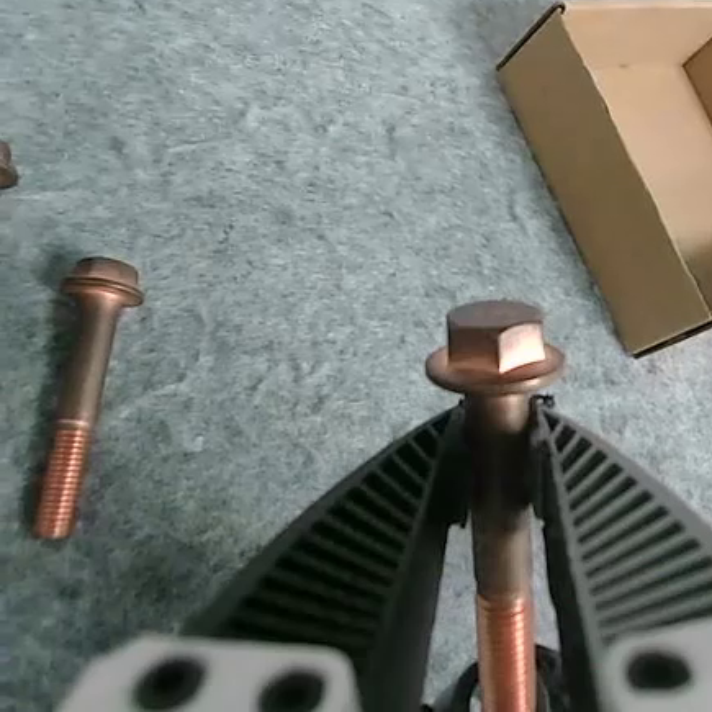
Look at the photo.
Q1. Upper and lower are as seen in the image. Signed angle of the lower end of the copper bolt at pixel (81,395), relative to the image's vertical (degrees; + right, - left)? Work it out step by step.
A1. Ends: lower (50,539); upper (112,259)
Result: -13

